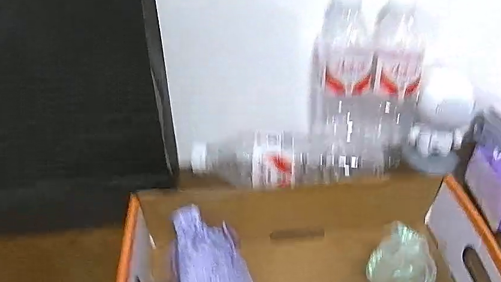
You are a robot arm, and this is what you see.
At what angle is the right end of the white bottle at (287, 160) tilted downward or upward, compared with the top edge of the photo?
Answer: upward by 1 degree
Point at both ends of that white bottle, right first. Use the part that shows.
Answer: (383, 159) and (191, 164)
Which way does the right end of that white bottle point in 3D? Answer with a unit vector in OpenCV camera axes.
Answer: [0.99, -0.04, -0.15]
